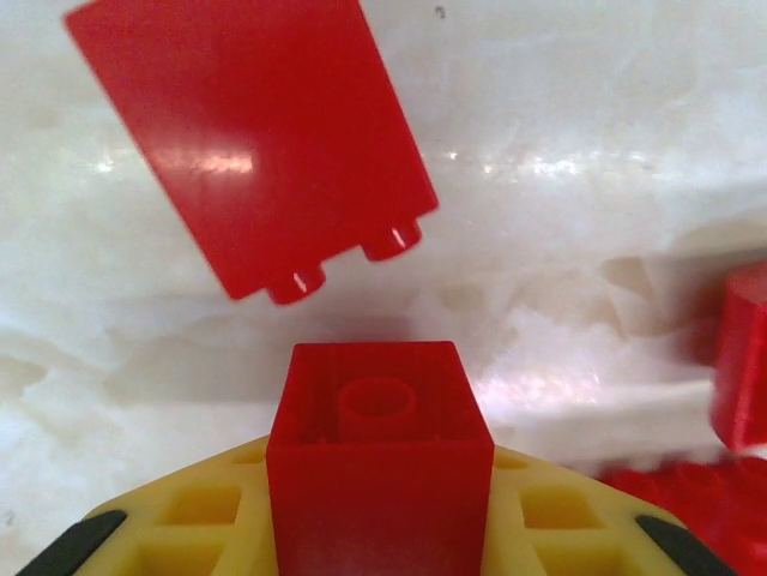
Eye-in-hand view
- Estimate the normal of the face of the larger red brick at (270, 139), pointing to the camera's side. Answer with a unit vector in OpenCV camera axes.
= (0.09, 0.33, -0.94)
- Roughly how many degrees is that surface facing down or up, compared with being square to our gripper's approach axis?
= up by 6 deg
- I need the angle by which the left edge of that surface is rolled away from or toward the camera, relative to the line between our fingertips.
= toward the camera by 5 deg
